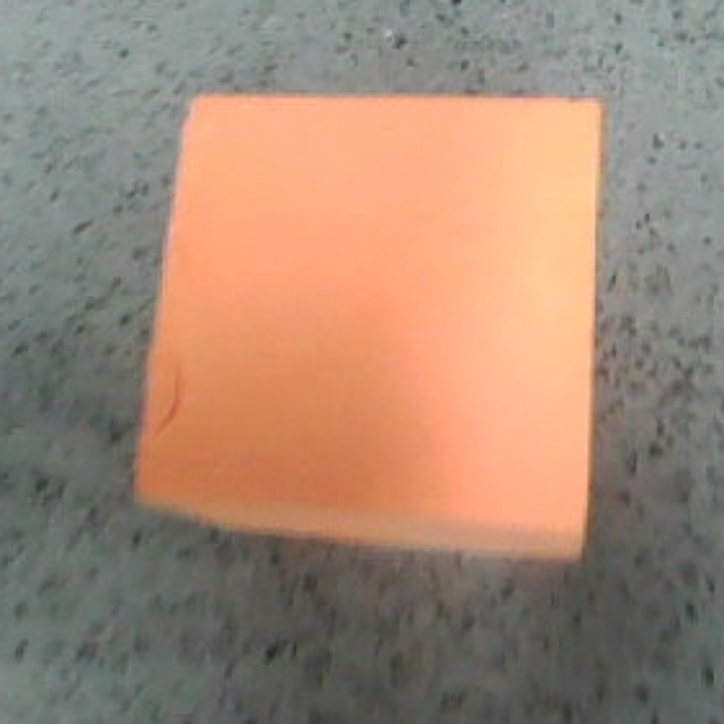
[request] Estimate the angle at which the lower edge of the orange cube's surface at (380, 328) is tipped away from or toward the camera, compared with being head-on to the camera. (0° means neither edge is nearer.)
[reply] toward the camera by 14°
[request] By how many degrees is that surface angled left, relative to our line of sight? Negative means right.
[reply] 8
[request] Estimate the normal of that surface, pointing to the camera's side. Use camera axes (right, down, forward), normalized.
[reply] [-0.15, -0.22, -0.96]
